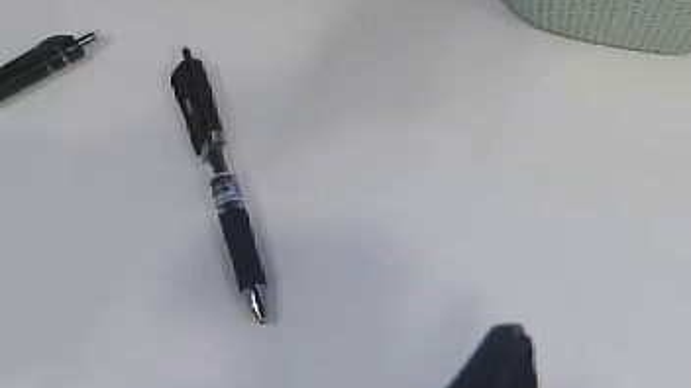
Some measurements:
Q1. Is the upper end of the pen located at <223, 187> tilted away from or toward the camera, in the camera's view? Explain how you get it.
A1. Ends: upper <181, 50>; lower <265, 321>
Axis, lower to upper (right, down, forward): (-0.30, -0.83, 0.47)
Result: Away.

